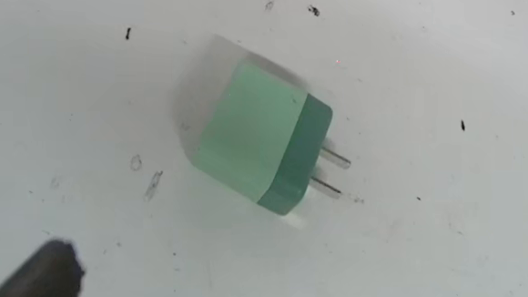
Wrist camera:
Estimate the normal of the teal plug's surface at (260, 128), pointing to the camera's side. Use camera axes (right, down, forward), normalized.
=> [0.19, -0.24, -0.95]
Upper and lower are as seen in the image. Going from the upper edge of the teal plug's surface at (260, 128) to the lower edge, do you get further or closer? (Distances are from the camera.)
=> closer
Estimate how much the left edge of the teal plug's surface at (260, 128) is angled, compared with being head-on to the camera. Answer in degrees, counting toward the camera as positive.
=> 11
